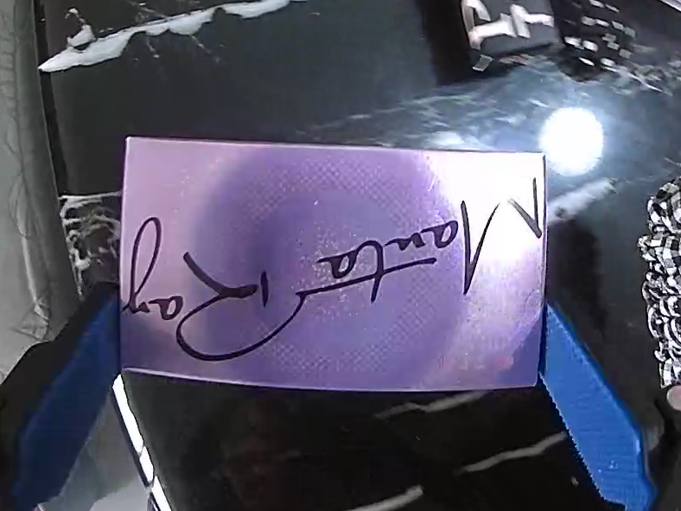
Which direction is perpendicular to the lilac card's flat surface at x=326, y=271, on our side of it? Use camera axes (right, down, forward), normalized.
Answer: (0.01, 0.04, -1.00)
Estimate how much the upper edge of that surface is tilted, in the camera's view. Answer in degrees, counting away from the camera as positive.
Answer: -4
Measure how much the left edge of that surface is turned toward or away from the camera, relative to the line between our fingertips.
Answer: 2 degrees away
